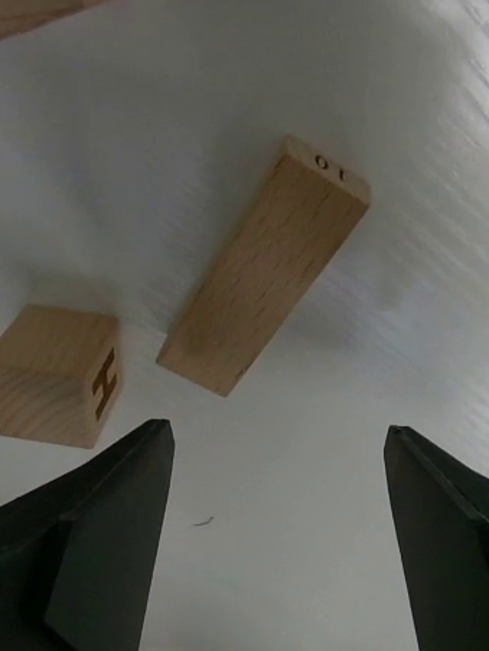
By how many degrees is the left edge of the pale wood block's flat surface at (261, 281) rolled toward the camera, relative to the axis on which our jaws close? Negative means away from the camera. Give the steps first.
Normal (right, down, forward): x=-0.13, y=0.56, z=-0.82
Line between the fingertips: x=1.00, y=-0.01, z=-0.06
Result: -5
